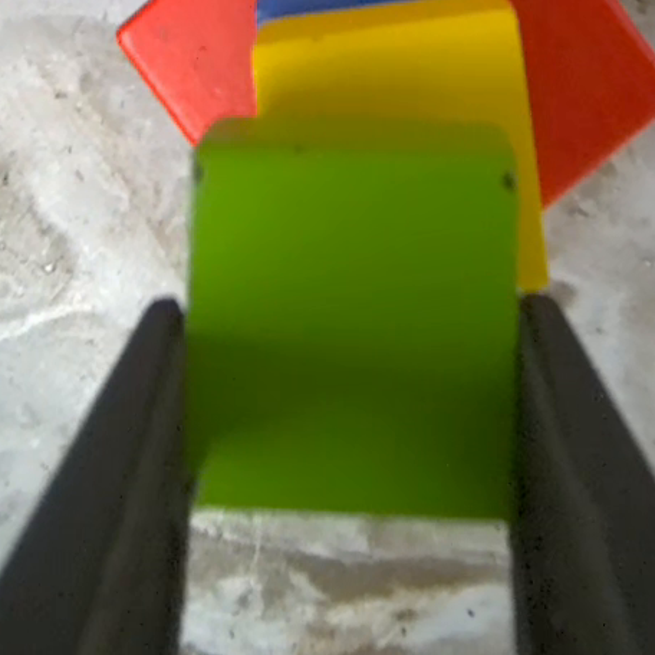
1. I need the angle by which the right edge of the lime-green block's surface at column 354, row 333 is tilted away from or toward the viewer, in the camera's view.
Toward the viewer by 3°
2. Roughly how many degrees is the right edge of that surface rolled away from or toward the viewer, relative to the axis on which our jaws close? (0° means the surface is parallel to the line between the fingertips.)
Toward the viewer by 4°
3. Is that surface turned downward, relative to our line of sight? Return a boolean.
True
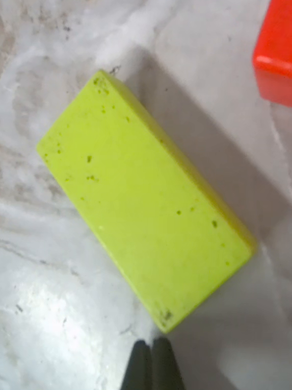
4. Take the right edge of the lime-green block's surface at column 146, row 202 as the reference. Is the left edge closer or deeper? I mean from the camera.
Deeper
